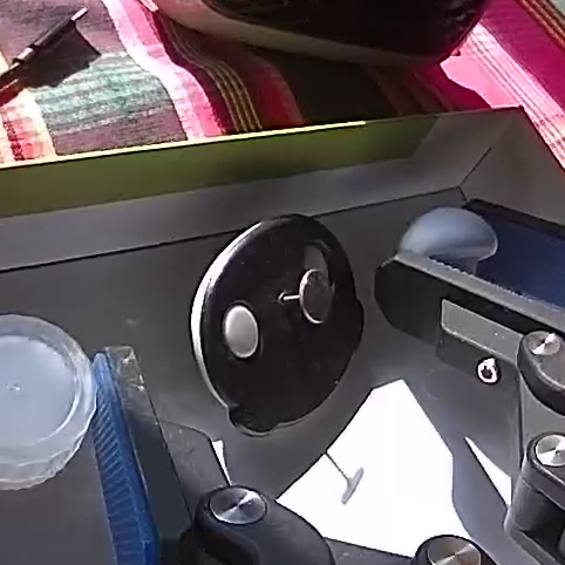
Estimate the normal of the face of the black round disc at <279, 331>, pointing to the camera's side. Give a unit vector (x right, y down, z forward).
[0.68, -0.04, -0.73]
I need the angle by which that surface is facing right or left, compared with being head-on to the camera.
right by 43 degrees
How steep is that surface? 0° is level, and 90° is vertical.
31 degrees
